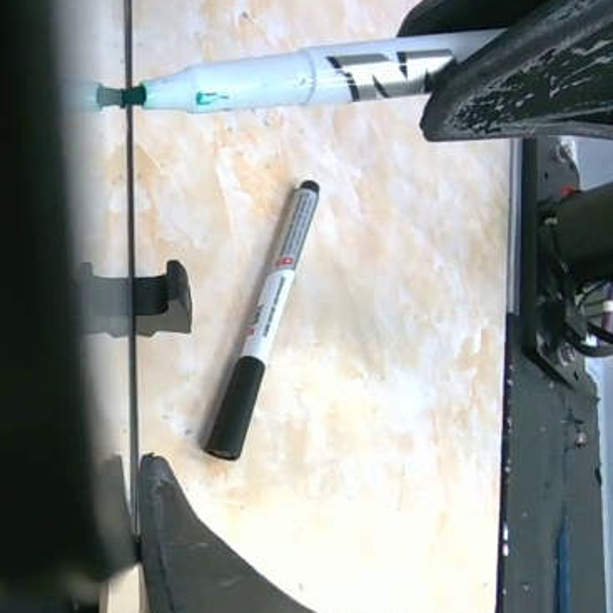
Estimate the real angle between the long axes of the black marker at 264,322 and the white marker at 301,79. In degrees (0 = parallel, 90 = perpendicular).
58°.
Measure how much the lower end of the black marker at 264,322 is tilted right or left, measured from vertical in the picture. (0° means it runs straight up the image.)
Left by 18°.
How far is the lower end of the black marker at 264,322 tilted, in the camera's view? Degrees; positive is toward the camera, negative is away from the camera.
39
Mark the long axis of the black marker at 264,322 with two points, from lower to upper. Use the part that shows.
219,457 and 312,180
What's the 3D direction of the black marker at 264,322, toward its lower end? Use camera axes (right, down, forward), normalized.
[-0.21, 0.74, -0.63]
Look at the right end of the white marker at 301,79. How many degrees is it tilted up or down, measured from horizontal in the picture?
Up by 7°.
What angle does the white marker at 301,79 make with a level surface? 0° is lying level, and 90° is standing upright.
33°.
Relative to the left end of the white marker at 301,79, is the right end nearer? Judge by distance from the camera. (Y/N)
N
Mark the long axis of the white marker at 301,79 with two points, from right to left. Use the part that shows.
502,56 and 122,100
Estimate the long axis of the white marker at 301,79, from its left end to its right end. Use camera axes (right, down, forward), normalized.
[0.92, -0.14, 0.37]
